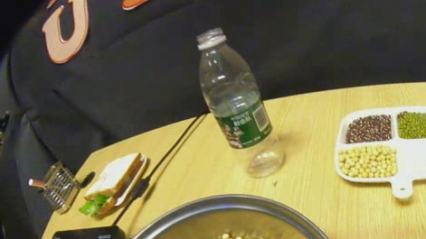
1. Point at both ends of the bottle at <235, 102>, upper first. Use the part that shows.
<208, 30> and <270, 174>
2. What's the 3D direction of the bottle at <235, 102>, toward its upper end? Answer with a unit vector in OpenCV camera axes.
[-0.43, -0.87, -0.27]
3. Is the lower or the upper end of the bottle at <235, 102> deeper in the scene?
The lower end
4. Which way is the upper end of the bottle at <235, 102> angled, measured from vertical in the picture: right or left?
Left
